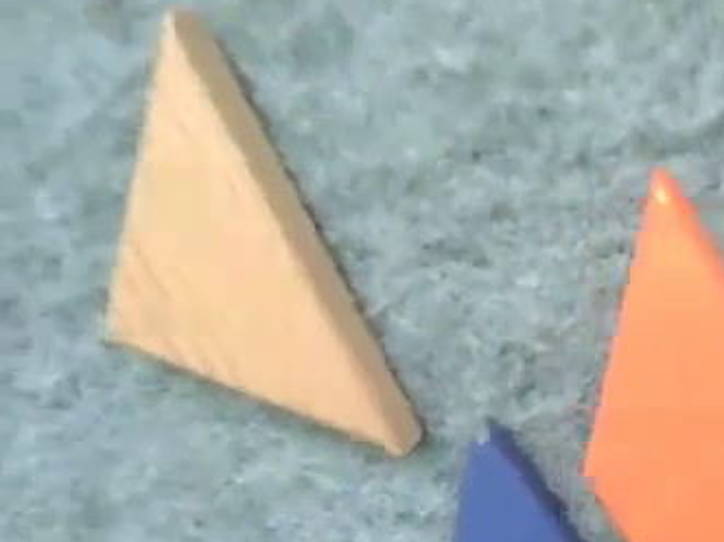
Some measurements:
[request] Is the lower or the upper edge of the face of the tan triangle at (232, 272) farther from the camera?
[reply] lower
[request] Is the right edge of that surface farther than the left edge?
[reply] no
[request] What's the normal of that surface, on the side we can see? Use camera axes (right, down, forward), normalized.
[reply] x=-0.35, y=0.21, z=-0.91
